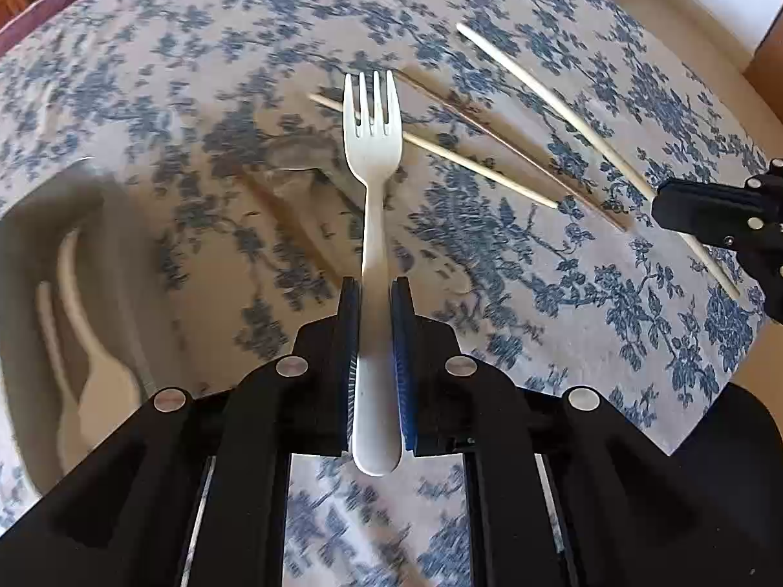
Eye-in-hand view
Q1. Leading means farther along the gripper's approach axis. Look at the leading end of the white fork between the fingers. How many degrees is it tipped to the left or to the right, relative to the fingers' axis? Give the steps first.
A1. Ends: upper (372, 71); lower (378, 475)
Axis, lower to upper (right, down, forward): (-0.04, -0.90, 0.44)
Fingers: (-0.05, -0.50, 0.86)
Result: left by 1 degree

